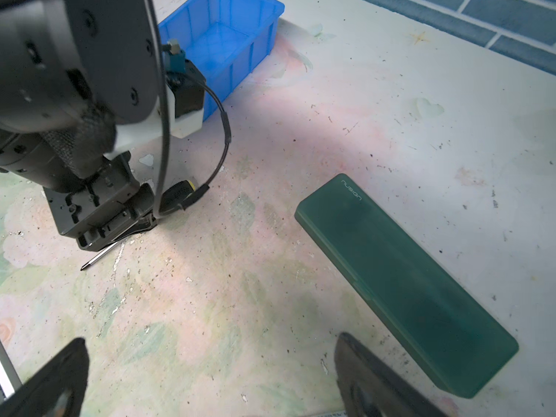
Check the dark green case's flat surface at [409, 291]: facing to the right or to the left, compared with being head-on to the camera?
Right.
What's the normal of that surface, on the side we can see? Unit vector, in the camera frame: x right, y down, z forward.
[0.14, -0.35, -0.93]
